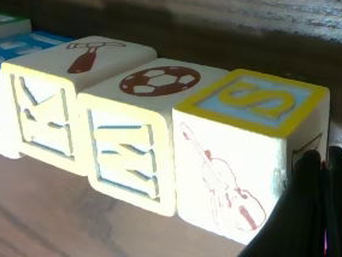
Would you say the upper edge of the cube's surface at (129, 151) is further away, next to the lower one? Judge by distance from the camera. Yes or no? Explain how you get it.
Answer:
Normal (right, down, forward): x=-0.65, y=0.40, z=-0.65
Result: no
